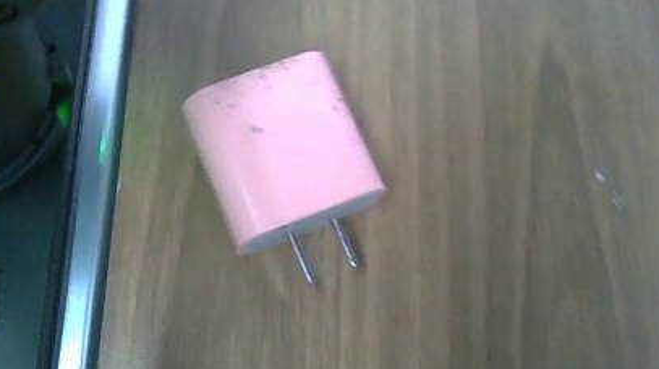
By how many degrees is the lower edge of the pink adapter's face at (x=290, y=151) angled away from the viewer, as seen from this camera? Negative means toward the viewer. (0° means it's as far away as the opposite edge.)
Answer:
-19
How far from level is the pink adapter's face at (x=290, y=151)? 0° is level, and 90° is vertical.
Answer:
1 degree.
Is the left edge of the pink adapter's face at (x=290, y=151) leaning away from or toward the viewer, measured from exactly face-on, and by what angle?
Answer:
Toward by 5 degrees.
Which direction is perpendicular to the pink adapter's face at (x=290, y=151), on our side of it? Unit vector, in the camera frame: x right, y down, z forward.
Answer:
[0.15, -0.27, -0.95]
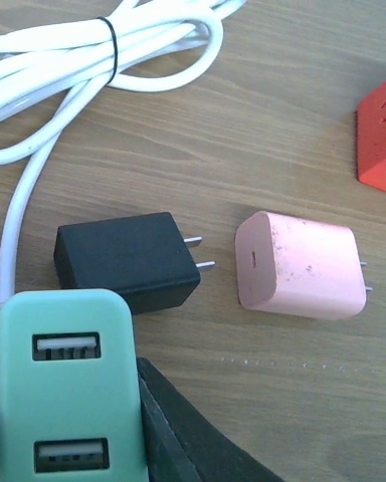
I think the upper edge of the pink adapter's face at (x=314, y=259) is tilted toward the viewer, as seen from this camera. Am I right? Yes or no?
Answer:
No.
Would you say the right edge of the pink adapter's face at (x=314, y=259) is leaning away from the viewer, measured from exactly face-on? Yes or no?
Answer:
Yes.
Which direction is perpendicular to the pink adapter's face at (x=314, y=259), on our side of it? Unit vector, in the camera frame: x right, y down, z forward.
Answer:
[0.44, -0.36, -0.82]
